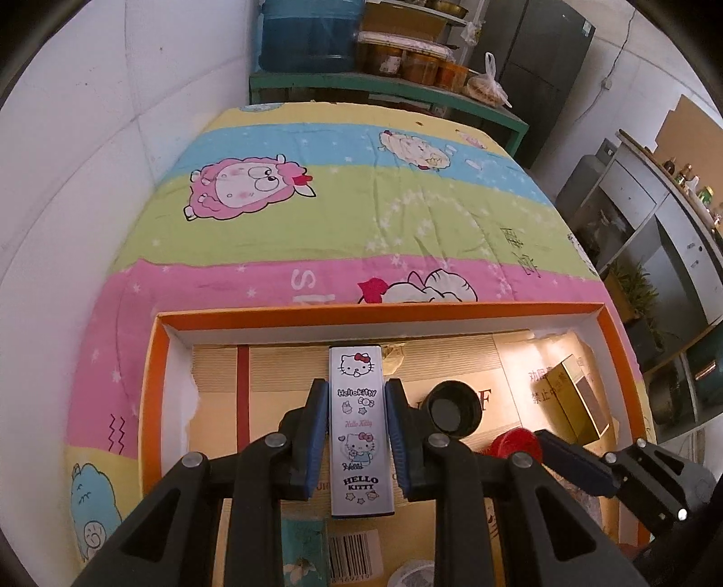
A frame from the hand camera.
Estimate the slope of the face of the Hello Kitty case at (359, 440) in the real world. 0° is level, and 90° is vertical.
7 degrees
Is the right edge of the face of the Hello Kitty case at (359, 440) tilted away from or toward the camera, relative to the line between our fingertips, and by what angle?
Away from the camera by 1 degree
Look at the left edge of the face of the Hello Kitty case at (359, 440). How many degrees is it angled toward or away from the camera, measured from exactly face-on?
Toward the camera by 2 degrees
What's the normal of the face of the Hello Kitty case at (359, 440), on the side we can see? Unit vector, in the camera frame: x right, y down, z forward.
x=0.04, y=-0.61, z=-0.79
